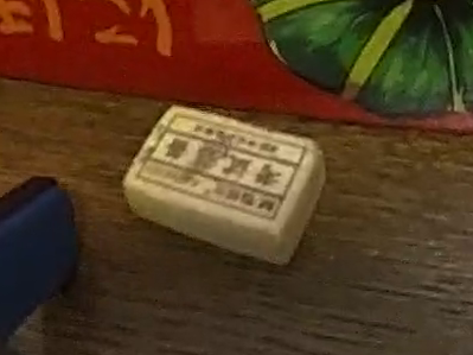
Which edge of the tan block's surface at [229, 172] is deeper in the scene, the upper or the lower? Upper.
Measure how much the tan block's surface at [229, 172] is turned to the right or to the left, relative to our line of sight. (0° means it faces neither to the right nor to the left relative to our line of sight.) Left by 10 degrees.
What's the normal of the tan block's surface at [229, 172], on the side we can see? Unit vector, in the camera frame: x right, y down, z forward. [-0.14, -0.59, -0.79]
